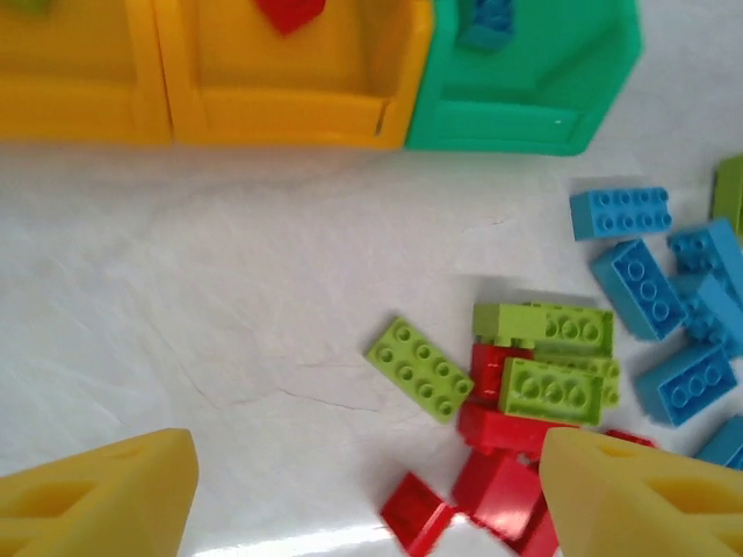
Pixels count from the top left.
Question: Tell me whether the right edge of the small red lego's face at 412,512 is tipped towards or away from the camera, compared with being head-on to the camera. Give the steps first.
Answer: Normal (right, down, forward): [-0.73, -0.65, -0.20]
Result: Towards the camera.

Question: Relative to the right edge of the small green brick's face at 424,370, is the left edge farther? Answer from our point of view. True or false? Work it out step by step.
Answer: Normal (right, down, forward): [0.23, -0.10, -0.97]
Result: False.

